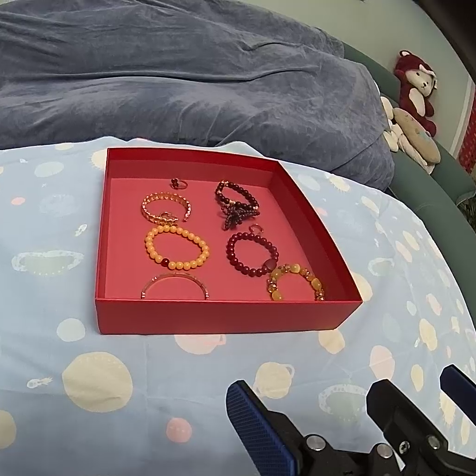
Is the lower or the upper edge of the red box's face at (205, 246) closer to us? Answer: Lower.
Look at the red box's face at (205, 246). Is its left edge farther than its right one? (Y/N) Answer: N
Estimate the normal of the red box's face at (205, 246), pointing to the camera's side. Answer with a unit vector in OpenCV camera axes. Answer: x=0.29, y=-0.72, z=-0.63
